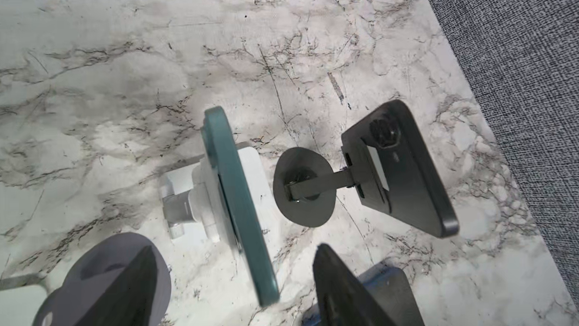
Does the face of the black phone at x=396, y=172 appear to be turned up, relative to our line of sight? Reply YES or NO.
NO
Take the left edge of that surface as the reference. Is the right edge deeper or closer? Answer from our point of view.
Closer.
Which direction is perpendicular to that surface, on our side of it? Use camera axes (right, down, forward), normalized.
[-0.95, 0.30, -0.03]
